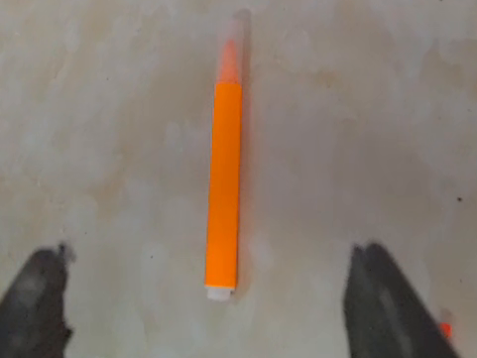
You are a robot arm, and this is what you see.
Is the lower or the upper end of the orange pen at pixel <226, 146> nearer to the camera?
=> lower
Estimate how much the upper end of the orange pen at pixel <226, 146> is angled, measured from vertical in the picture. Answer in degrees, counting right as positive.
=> 3
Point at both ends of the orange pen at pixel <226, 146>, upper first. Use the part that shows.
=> <233, 10> and <218, 300>
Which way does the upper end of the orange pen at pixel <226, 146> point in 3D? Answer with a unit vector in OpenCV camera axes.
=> [0.06, -0.98, 0.18]
